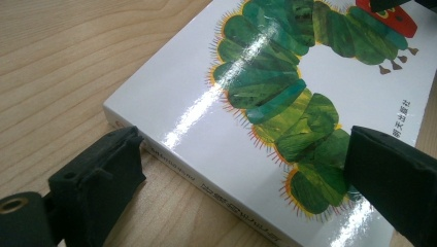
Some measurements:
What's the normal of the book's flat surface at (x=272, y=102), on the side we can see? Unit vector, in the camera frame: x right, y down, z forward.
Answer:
(0.15, -0.36, -0.92)
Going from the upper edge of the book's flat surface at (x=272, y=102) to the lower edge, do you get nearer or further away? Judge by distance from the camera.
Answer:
nearer
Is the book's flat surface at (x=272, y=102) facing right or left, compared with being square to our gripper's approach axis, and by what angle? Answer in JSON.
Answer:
{"direction": "right", "degrees": 11}
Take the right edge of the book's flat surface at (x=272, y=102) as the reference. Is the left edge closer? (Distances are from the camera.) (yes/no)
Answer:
yes
